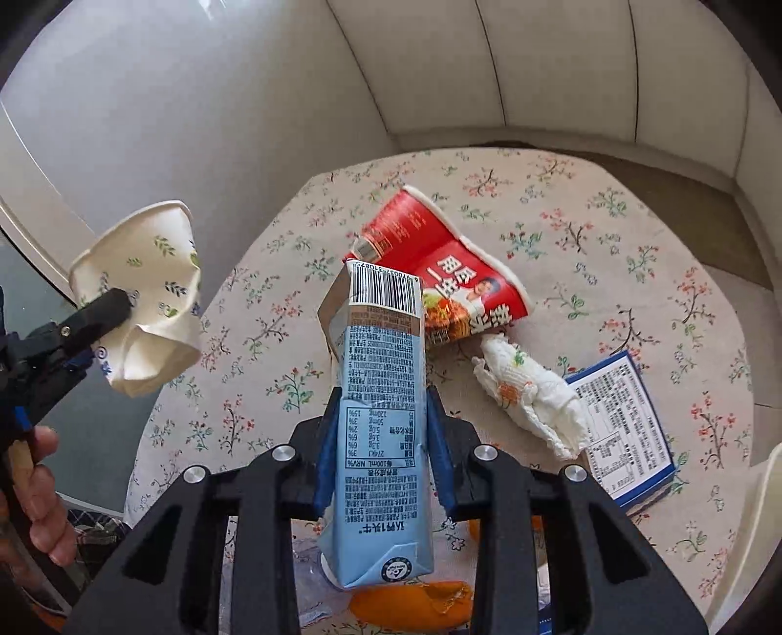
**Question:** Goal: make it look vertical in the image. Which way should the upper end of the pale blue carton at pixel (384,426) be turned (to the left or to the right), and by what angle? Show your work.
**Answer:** Ends: upper (384,261); lower (385,588)
Result: 0°

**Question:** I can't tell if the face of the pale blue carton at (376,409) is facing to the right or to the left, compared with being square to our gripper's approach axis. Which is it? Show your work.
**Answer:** Normal (right, down, forward): x=0.34, y=-0.37, z=-0.87
Fingers: x=-0.02, y=-0.24, z=0.97
Result: right

